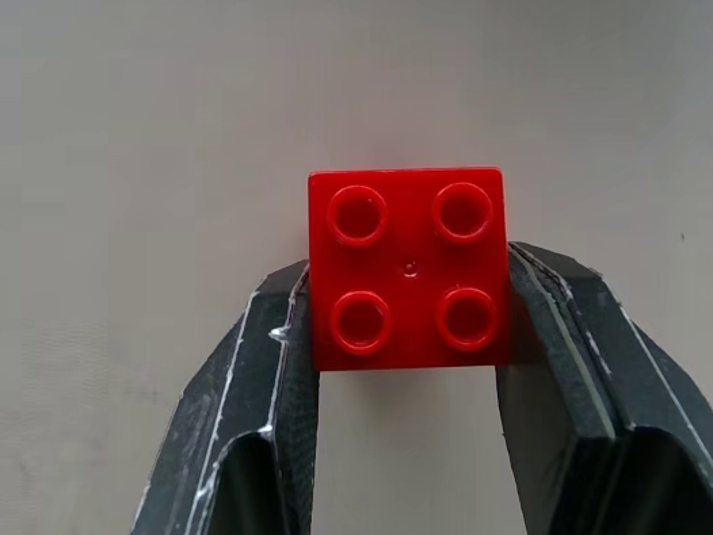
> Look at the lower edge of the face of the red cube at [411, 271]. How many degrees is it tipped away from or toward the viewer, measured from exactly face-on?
away by 1 degree
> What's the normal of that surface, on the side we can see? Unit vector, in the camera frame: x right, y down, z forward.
[-0.03, 0.00, -1.00]
